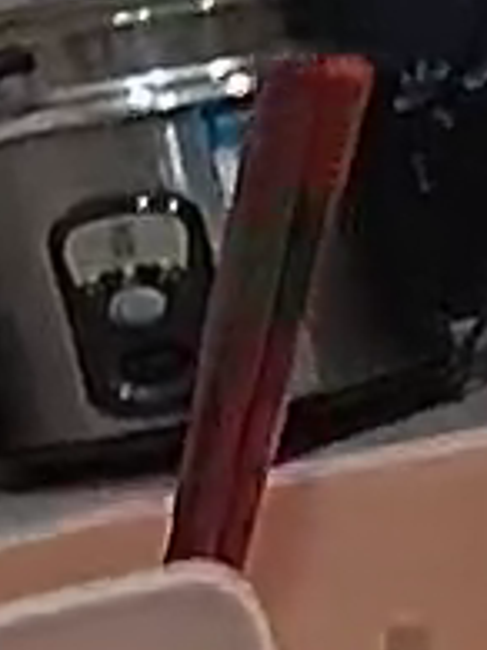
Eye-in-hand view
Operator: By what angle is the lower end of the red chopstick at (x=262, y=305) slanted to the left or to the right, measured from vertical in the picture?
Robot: left by 13°
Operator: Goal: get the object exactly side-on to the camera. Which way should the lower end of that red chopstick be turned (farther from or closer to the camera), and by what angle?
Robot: turn it closer to the camera by 13°
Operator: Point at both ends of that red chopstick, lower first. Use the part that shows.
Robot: (x=201, y=564) and (x=324, y=49)
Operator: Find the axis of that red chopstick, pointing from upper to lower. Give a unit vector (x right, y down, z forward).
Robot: (-0.21, 0.95, 0.23)
